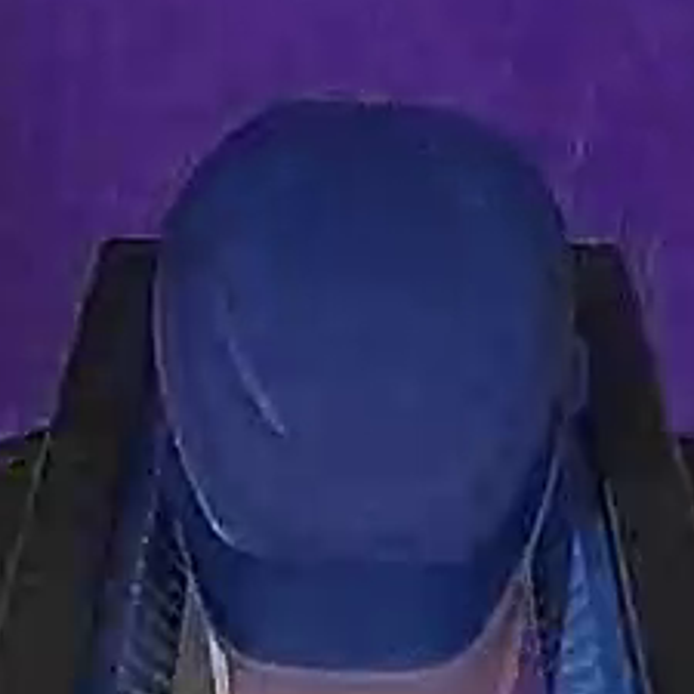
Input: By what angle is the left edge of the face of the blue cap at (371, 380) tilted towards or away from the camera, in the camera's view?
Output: 1 degree away from the camera
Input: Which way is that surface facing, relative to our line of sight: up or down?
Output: up
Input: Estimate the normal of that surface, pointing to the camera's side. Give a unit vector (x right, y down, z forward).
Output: [-0.03, -0.38, -0.93]
